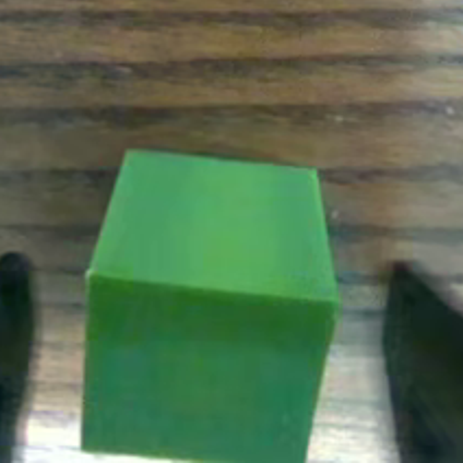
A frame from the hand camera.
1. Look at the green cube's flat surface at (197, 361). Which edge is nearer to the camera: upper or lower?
The upper edge
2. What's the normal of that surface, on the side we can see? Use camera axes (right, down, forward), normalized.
[0.00, 0.46, -0.89]
